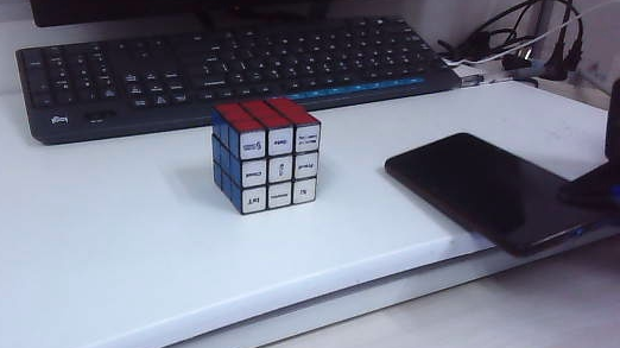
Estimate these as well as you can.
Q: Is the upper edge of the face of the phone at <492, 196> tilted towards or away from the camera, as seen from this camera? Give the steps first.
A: Normal (right, down, forward): [0.02, -0.89, -0.45]
Result: Away.
